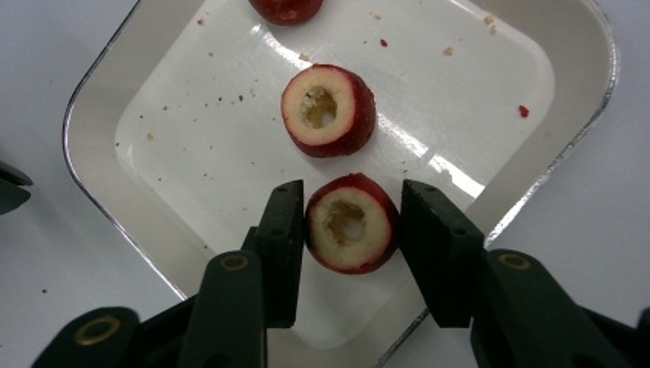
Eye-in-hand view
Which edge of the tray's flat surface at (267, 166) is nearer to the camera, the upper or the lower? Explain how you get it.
Normal (right, down, forward): (-0.23, -0.08, -0.97)
Result: the lower edge
